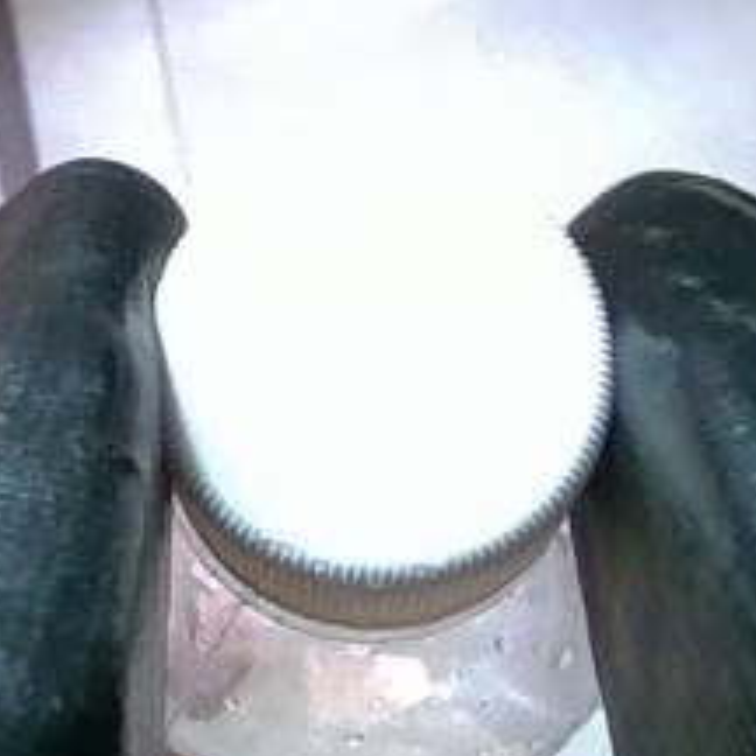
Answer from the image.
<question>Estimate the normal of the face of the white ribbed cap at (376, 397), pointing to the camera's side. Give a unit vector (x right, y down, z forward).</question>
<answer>[0.00, -0.37, -0.93]</answer>
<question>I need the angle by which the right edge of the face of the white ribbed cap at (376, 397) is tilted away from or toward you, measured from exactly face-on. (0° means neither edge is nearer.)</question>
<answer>0°.</answer>
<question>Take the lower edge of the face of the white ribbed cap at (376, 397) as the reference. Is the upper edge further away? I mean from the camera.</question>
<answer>Yes.</answer>
